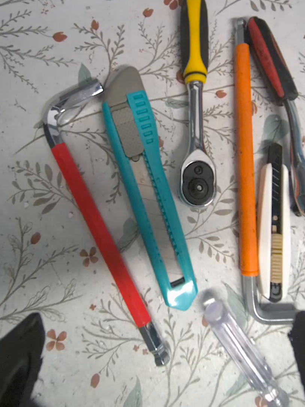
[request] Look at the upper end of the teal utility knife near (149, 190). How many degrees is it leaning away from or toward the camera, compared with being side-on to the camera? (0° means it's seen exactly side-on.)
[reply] 0°
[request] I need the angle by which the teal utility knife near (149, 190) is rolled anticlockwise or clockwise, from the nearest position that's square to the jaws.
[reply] 18° anticlockwise
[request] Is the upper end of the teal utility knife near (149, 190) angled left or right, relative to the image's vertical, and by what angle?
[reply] 16° left
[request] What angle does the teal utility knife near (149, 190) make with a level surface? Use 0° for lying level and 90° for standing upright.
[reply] 5°
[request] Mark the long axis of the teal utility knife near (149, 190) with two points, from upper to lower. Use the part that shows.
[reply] (116, 70) and (183, 310)
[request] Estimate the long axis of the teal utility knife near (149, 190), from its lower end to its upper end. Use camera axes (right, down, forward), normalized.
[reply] [-0.29, -0.96, -0.06]
